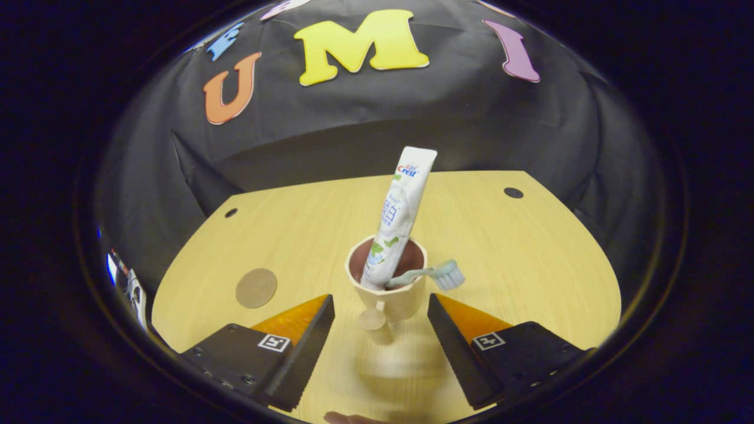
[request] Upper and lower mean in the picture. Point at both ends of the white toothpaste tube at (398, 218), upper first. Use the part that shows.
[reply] (421, 146) and (372, 289)
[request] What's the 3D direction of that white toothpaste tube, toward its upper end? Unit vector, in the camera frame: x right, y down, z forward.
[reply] [0.25, -0.94, -0.23]
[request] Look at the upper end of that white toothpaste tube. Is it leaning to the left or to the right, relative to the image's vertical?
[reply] right
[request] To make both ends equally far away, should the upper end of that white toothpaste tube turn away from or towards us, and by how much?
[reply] turn it away from us by 17°
